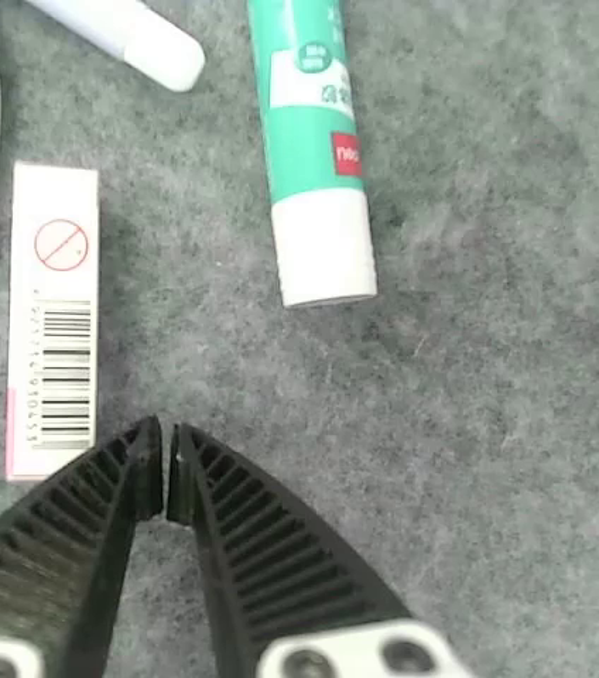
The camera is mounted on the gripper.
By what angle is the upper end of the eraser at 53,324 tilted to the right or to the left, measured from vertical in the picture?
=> Right by 2°.
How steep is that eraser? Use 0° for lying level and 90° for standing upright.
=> 1°.
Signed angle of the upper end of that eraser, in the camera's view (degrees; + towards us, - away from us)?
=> -4
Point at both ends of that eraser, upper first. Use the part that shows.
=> 60,166 and 46,480
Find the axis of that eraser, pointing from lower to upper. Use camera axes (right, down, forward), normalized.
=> (0.02, -1.00, 0.06)
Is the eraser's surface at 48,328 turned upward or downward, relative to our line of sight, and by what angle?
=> Up by 4°.
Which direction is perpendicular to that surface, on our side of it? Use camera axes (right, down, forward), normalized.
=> (0.32, -0.05, -0.95)
